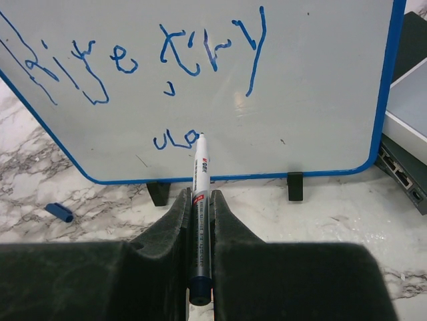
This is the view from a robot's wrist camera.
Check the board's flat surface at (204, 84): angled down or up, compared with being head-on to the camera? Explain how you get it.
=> Normal (right, down, forward): (-0.18, 0.68, -0.71)
Result: Down.
